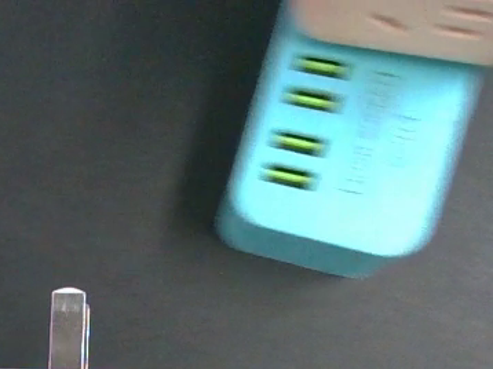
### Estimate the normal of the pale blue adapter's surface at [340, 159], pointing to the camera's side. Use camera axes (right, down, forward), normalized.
x=0.11, y=-0.28, z=-0.95

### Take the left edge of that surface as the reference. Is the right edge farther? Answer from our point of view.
Yep.

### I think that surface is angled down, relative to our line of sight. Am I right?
Nope.

